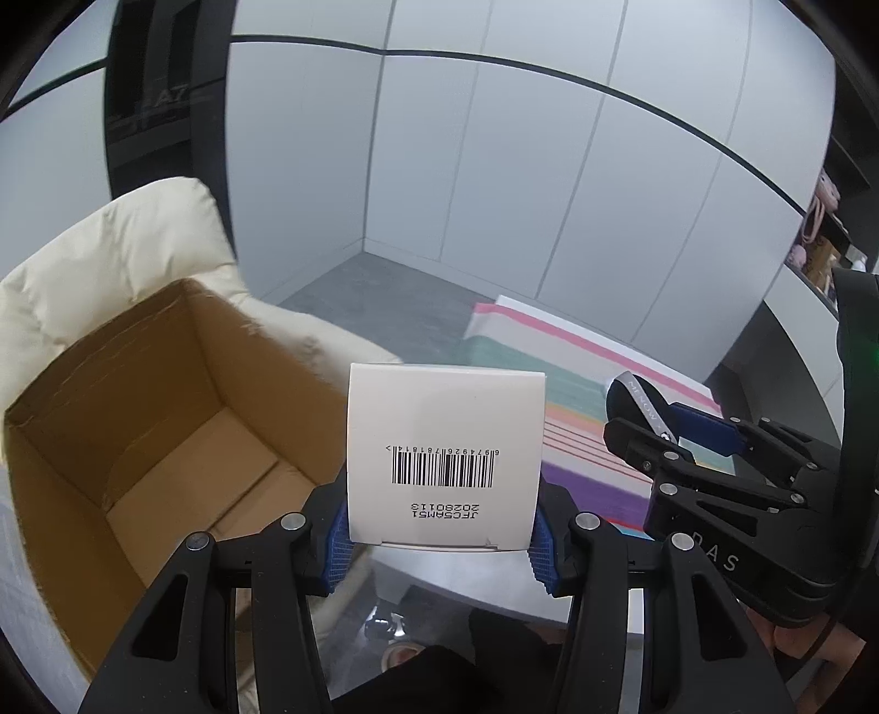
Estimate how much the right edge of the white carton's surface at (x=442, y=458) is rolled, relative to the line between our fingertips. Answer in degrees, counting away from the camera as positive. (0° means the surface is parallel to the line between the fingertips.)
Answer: -2
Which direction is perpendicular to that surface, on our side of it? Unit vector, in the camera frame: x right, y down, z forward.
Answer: (-0.01, -0.10, -0.99)
